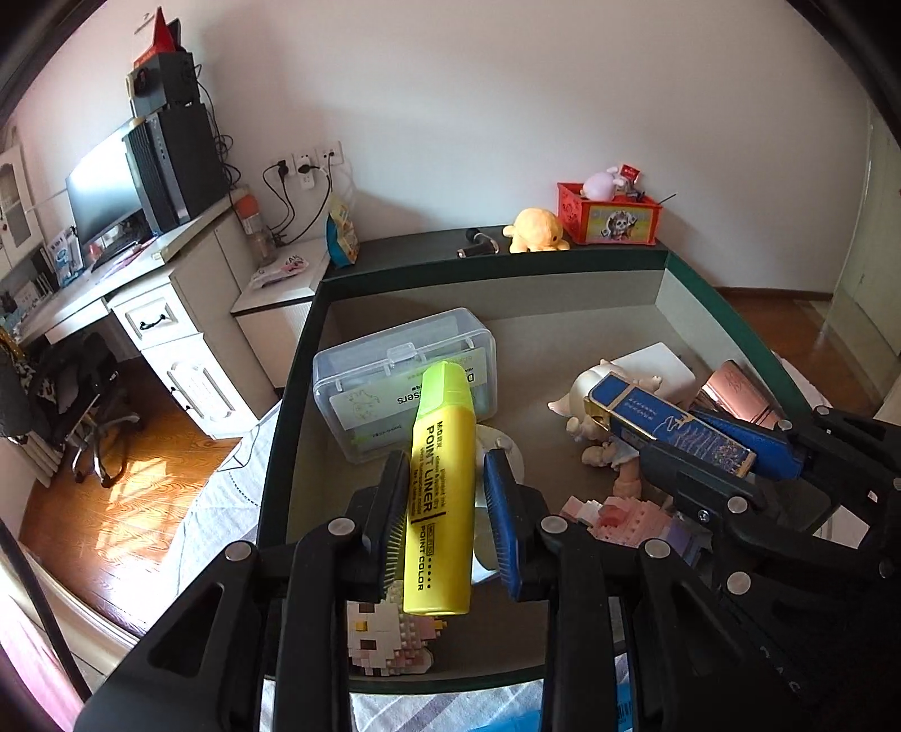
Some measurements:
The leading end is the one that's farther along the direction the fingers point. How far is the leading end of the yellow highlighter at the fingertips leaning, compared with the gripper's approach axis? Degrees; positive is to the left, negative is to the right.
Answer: -4
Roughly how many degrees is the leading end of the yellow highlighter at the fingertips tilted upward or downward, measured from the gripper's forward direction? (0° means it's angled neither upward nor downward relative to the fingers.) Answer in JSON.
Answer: {"direction": "up", "degrees": 36}
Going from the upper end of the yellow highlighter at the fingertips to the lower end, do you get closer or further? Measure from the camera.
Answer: closer
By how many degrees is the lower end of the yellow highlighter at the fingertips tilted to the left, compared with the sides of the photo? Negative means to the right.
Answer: 4
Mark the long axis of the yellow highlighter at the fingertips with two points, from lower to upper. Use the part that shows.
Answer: (433,615) and (449,361)
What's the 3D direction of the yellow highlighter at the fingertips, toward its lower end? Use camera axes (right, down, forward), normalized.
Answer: (-0.04, 0.77, -0.63)
